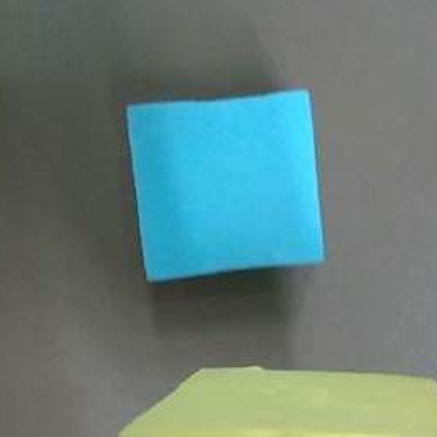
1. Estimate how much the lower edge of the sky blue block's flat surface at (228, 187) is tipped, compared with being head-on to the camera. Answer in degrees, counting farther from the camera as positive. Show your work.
Normal (right, down, forward): (-0.14, -0.02, -0.99)
Result: -4
